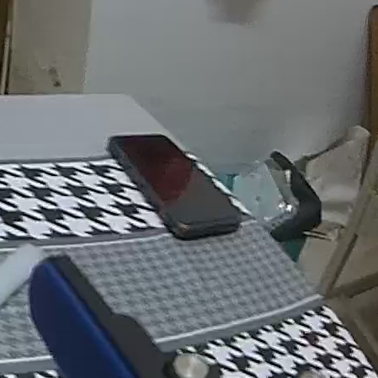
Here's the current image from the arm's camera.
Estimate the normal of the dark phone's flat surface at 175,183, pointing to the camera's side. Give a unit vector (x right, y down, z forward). (0.26, -0.84, -0.47)
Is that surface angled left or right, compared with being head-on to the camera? right
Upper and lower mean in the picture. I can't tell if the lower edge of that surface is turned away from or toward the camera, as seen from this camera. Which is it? toward the camera
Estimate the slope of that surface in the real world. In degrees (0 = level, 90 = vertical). 1°
